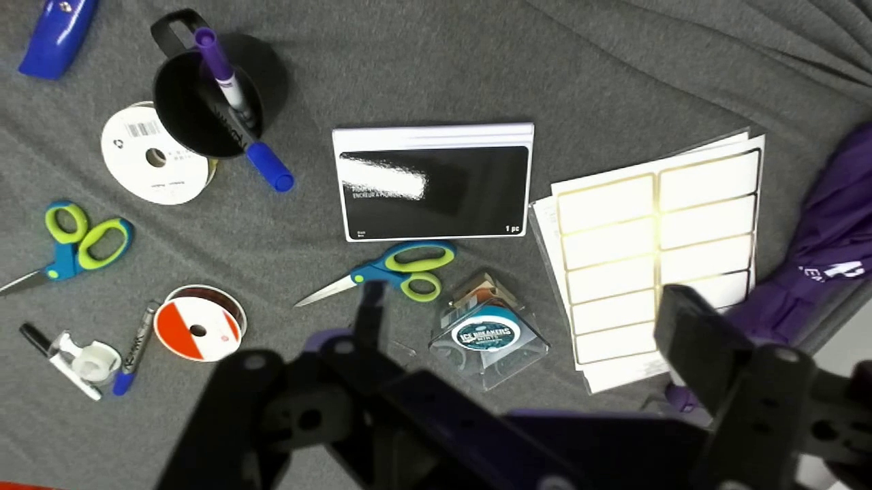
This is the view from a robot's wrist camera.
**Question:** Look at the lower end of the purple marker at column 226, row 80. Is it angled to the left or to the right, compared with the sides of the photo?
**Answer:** To the right

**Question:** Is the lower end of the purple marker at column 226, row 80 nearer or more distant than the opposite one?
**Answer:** More distant

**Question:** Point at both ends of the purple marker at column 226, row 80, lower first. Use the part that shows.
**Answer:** column 252, row 127 and column 198, row 28

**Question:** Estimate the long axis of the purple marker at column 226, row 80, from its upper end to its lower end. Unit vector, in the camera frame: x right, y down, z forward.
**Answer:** [-0.10, 0.24, 0.96]

